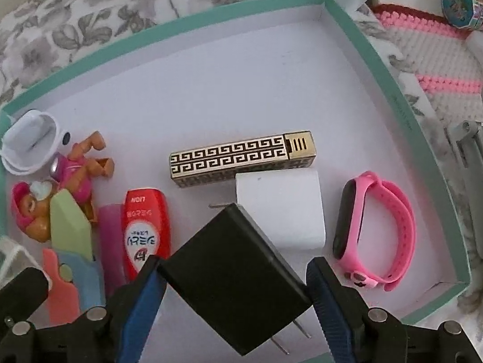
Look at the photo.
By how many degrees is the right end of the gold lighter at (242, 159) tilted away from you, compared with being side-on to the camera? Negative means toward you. 0
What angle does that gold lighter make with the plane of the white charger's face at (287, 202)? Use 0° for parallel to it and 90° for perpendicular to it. 2 deg.
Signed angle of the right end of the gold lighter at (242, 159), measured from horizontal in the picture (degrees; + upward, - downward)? 12
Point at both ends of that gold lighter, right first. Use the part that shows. (315, 144) and (170, 175)
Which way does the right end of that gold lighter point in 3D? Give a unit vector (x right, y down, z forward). [0.98, -0.20, -0.03]
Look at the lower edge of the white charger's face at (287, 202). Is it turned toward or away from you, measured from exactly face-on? Toward.
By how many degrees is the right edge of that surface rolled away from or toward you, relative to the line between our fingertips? Toward by 4 deg.
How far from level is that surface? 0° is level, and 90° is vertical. 1 deg.
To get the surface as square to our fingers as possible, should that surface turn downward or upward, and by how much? Turn it down by 29 deg.
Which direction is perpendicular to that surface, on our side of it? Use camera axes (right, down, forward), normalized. [-0.04, -0.27, -0.96]
